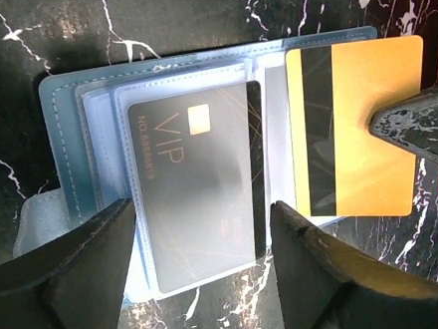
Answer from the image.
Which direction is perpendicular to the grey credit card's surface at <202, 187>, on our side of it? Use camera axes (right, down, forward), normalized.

x=0.42, y=0.35, z=-0.84

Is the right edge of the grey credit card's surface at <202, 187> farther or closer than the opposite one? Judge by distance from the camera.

Farther

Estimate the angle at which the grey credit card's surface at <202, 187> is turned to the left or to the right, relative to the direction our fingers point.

Right by 26°

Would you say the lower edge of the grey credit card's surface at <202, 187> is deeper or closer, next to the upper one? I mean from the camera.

Deeper

